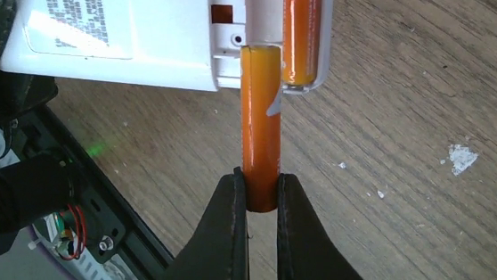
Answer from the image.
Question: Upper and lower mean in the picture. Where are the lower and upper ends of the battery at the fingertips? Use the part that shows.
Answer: (261,212) and (259,46)

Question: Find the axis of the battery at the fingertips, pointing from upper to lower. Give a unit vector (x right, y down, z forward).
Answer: (0.02, 0.94, 0.35)

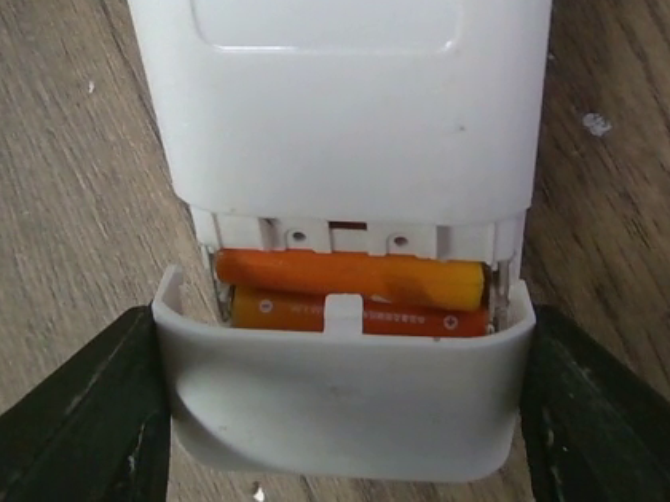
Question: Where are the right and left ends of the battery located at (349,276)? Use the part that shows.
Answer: (484,291) and (216,261)

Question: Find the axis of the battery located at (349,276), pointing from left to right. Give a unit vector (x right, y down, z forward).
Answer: (0.99, 0.11, -0.11)

